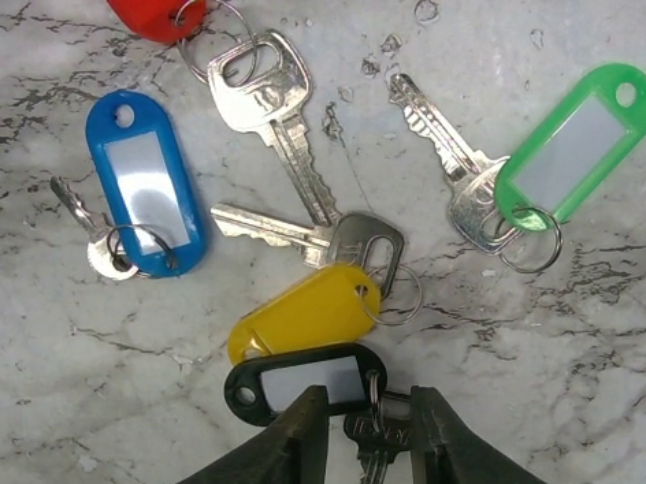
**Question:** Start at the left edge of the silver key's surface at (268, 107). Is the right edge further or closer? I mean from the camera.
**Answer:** closer

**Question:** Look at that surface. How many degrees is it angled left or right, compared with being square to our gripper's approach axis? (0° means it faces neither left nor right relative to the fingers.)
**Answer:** left by 2 degrees

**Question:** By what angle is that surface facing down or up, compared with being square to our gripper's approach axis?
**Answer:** up by 33 degrees

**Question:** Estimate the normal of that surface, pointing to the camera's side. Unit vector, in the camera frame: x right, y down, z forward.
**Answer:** x=-0.13, y=0.14, z=-0.98

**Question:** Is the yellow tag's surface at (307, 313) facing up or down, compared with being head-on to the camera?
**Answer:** down

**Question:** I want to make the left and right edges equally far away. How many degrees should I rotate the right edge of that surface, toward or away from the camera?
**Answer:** turn it away from the camera by 13 degrees

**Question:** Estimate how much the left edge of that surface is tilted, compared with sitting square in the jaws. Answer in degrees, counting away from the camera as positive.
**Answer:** 5

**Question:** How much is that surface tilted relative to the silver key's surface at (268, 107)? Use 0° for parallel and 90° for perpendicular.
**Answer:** 4 degrees

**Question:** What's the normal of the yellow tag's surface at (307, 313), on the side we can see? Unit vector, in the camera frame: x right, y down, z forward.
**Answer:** x=-0.20, y=0.14, z=-0.97

